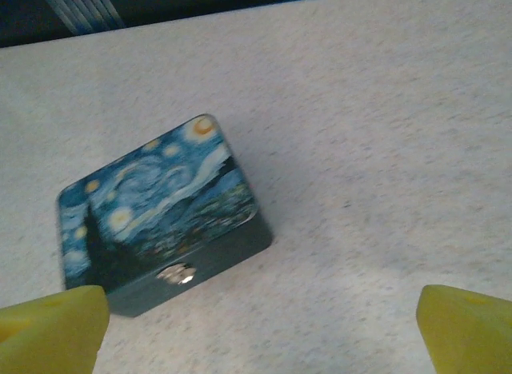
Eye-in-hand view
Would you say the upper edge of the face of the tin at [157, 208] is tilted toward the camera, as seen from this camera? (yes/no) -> no
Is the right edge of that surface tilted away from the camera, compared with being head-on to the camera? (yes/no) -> no
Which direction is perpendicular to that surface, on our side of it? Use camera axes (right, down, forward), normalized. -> (-0.25, -0.46, -0.85)
